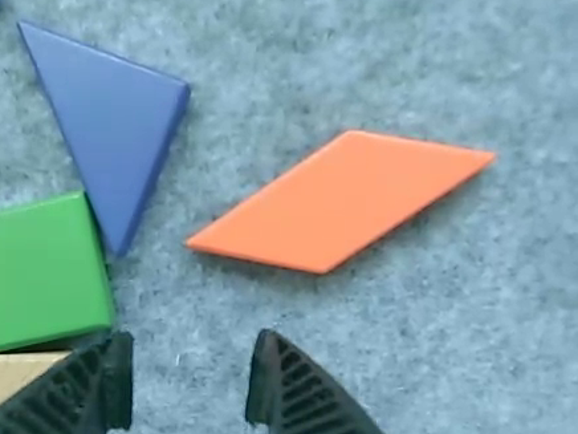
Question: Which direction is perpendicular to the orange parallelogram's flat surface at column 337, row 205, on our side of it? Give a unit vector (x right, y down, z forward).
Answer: x=0.07, y=-0.05, z=-1.00

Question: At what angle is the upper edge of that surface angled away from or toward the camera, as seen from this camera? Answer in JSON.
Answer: {"direction": "away", "degrees": 4}

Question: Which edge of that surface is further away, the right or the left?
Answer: Right

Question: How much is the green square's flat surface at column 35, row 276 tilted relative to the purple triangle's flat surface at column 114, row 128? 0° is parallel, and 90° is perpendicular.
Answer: 1°

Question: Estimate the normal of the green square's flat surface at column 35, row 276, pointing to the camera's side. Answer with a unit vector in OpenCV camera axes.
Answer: x=0.06, y=-0.07, z=-1.00

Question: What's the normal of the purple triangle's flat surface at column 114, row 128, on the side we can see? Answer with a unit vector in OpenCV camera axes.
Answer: x=0.08, y=-0.05, z=-1.00

